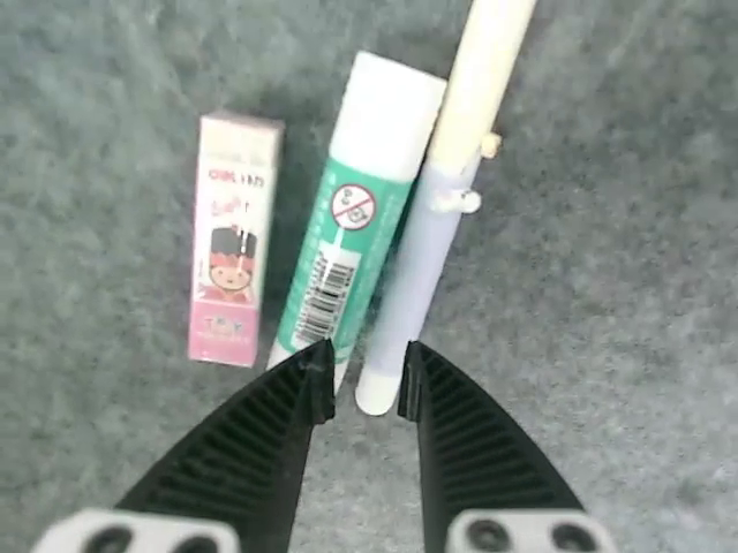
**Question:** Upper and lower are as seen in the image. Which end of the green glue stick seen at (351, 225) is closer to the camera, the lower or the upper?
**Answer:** the upper end

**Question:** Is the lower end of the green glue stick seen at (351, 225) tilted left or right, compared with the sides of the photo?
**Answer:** left

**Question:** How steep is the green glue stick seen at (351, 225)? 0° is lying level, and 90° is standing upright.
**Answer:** 3°

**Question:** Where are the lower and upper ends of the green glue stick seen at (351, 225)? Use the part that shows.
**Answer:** (298, 377) and (407, 65)

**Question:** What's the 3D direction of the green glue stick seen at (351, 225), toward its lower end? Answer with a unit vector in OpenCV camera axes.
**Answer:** (-0.32, 0.84, 0.43)

